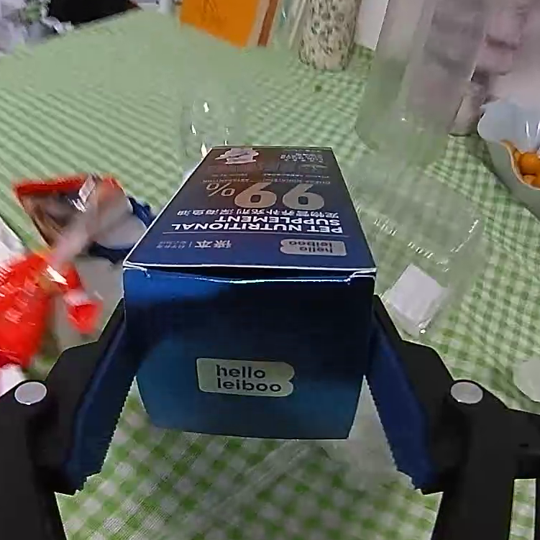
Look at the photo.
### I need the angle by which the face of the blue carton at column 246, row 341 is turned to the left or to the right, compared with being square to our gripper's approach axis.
4 degrees left.

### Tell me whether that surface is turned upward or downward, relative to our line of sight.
Down.

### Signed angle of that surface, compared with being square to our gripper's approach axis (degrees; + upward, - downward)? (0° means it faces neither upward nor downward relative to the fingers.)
-4

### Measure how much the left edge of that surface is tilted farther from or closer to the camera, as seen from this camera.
4 degrees farther.

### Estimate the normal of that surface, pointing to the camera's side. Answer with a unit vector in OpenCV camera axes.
[-0.01, 0.48, -0.87]

